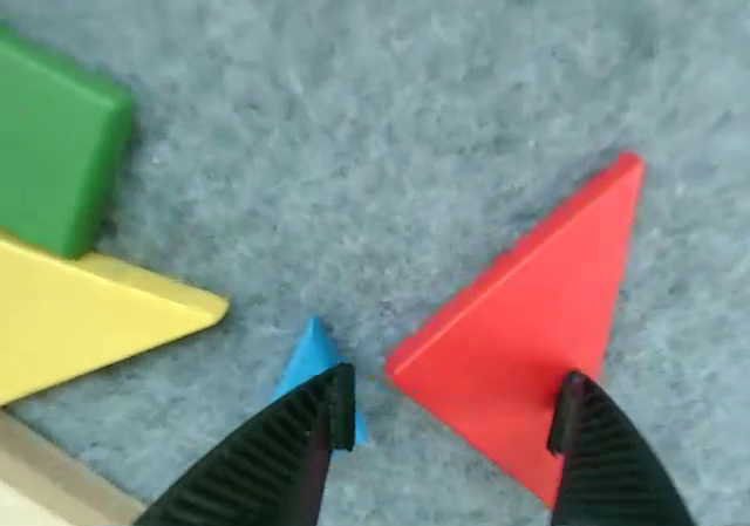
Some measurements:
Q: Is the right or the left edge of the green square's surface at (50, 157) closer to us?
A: Right.
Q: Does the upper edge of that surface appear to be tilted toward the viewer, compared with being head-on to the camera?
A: Yes.
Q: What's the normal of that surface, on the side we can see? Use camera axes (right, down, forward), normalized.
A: (-0.07, 0.38, -0.92)
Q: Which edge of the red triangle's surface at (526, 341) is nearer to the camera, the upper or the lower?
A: Upper.
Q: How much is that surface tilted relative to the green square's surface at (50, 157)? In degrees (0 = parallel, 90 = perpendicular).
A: 6°.
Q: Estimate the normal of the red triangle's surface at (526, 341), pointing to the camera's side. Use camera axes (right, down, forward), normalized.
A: (0.03, 0.43, -0.90)
